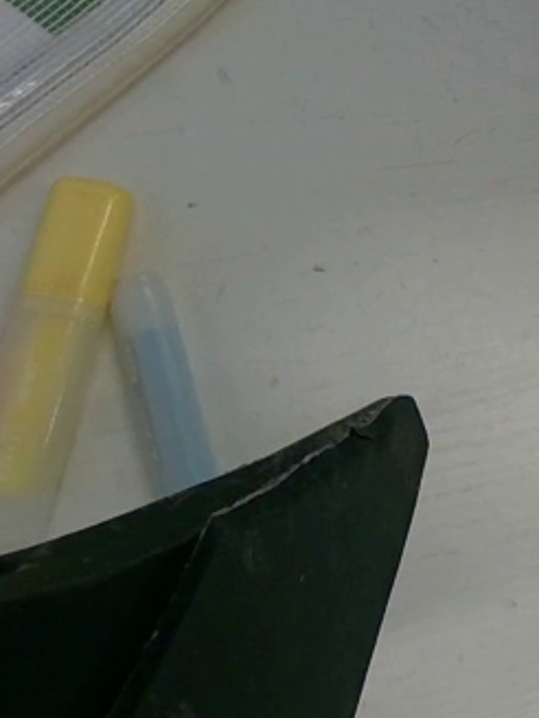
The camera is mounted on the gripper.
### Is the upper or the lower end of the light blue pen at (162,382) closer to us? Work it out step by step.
Ends: upper (130,275); lower (193,487)
Axis, lower to upper (right, down, forward): x=-0.28, y=-0.91, z=0.30
Result: the lower end

